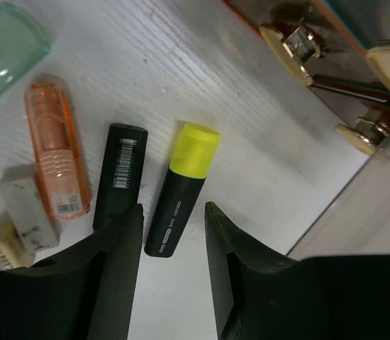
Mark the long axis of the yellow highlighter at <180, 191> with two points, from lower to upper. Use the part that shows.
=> <156, 257> and <204, 126>
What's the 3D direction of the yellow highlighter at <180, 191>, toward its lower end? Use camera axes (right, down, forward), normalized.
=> (-0.33, 0.87, 0.37)
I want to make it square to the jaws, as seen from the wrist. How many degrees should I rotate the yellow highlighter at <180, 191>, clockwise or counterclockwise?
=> turn it 21° CCW
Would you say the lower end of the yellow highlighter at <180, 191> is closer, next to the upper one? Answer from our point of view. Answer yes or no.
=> no
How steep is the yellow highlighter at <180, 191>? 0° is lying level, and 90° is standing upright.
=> 3°
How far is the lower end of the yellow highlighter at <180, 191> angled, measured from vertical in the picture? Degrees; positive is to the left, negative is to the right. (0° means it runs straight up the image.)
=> 20
